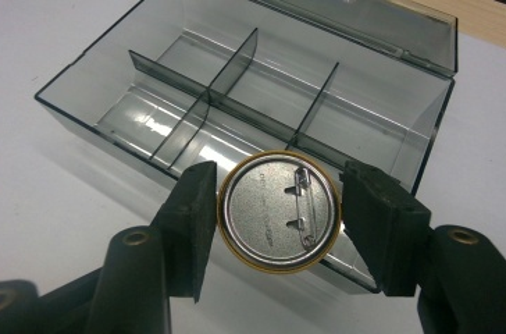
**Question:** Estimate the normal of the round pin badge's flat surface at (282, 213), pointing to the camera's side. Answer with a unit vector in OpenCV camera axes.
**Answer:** [-0.04, -0.27, -0.96]

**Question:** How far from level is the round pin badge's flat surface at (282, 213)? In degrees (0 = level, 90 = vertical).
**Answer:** 10 degrees

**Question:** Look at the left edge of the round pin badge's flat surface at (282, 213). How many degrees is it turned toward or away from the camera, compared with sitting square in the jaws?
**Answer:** 3 degrees away from the camera

